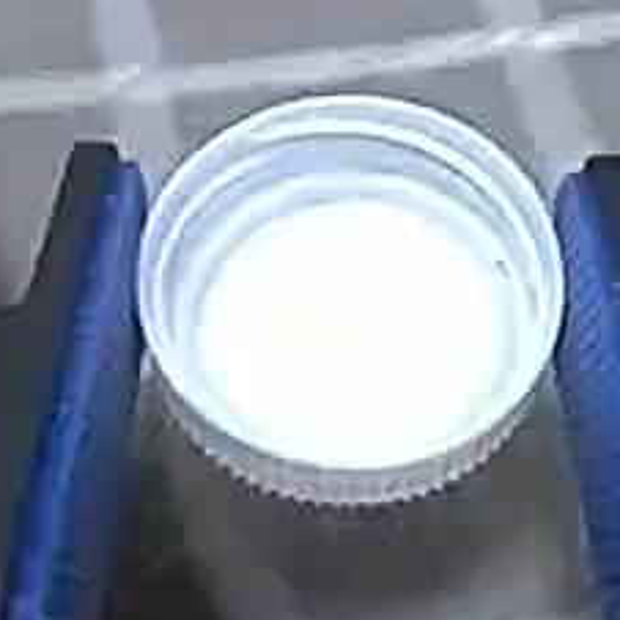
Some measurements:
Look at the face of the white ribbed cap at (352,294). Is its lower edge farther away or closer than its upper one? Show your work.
Normal (right, down, forward): [-0.01, -0.30, -0.95]
Result: closer
